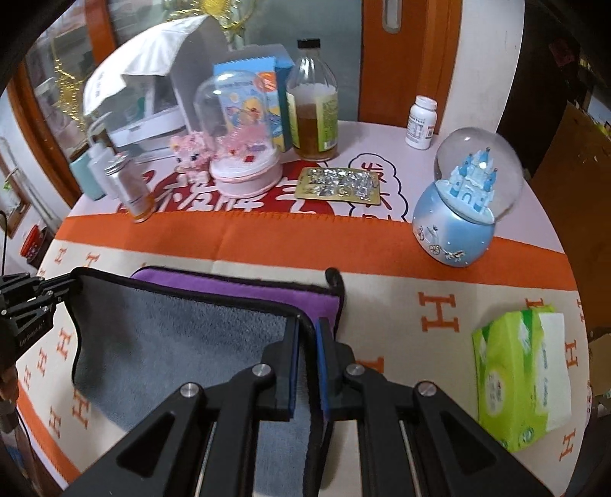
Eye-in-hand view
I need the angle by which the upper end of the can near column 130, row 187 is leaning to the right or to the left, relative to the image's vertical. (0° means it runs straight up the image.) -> left by 26°
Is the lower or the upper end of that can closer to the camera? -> upper
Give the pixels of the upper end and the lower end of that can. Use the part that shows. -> column 116, row 155 and column 147, row 218
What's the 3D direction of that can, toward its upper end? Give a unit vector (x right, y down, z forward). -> (-0.05, -0.67, -0.74)
